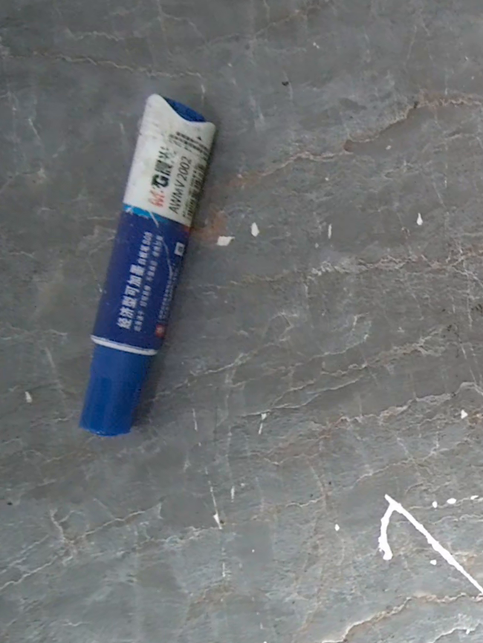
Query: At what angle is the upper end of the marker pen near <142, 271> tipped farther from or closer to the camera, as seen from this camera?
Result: 0°
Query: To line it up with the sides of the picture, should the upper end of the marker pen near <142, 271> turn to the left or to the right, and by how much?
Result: turn it 13° to the left
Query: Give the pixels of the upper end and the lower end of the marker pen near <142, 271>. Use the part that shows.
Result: <180, 103> and <106, 435>
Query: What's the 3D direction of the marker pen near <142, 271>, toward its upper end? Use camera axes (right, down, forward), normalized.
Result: x=0.25, y=-0.97, z=-0.03
